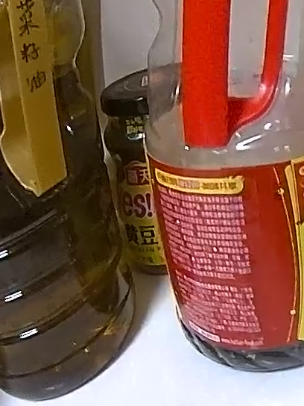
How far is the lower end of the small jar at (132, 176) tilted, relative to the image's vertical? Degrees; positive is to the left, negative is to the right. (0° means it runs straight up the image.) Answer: -7
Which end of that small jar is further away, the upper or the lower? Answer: lower
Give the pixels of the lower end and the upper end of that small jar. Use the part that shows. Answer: (149, 278) and (124, 73)
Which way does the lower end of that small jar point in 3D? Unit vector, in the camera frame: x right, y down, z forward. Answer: x=0.18, y=0.90, z=0.40
